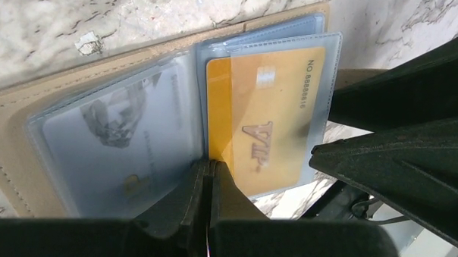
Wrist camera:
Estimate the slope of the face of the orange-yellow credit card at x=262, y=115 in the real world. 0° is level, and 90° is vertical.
19°
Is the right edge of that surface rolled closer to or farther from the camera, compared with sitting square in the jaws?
farther
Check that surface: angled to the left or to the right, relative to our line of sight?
right
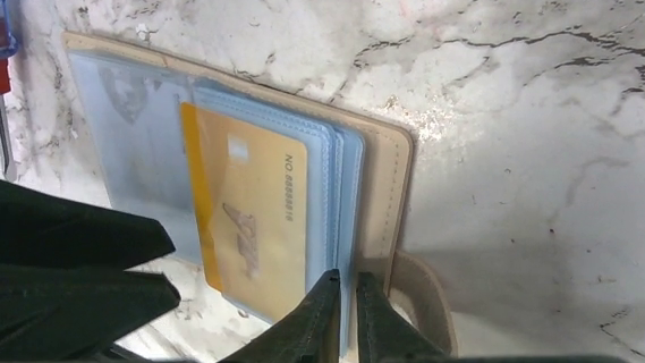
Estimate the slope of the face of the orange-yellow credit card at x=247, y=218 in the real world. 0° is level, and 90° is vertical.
1°
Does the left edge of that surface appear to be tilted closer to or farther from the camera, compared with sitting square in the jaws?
farther
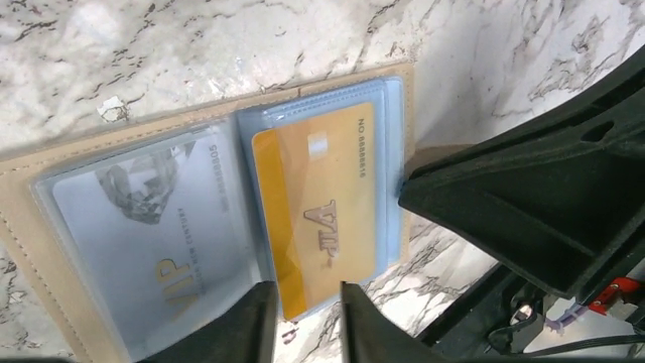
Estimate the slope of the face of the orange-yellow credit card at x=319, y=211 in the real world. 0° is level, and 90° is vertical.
4°
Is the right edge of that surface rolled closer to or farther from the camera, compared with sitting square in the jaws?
farther
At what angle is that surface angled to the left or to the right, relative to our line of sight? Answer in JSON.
{"direction": "right", "degrees": 39}
